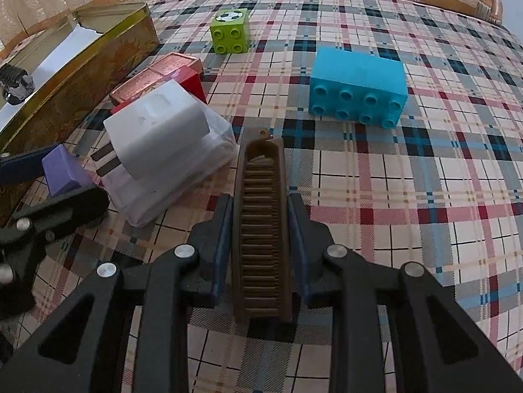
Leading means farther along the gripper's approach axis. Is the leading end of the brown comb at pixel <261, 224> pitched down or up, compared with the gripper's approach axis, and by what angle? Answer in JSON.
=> {"direction": "up", "degrees": 36}
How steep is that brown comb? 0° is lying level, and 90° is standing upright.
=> 2 degrees
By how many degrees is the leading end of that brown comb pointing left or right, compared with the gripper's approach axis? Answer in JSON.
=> {"direction": "right", "degrees": 1}
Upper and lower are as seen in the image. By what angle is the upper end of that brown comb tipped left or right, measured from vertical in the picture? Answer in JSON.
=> {"direction": "none", "degrees": 0}
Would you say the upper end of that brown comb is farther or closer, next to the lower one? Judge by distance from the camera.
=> farther
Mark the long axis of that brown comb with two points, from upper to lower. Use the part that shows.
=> <261, 122> and <261, 323>
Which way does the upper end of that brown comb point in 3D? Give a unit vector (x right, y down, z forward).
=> x=0.00, y=-0.91, z=0.42
